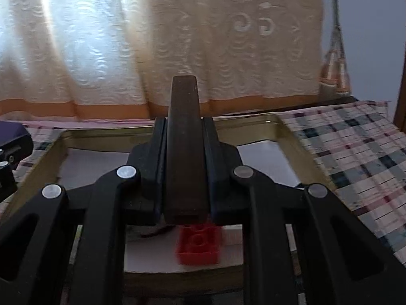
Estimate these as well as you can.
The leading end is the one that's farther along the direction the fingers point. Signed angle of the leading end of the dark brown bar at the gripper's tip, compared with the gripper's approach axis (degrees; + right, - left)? 0
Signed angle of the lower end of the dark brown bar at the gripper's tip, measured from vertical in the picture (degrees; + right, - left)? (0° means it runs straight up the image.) 1
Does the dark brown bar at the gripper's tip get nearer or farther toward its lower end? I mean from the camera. Nearer.
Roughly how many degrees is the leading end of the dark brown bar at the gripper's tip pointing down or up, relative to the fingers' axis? 11° up.
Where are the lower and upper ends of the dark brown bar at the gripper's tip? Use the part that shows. (x=186, y=224) and (x=184, y=75)
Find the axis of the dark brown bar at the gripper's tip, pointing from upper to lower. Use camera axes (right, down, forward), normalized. [0.07, 0.73, -0.67]
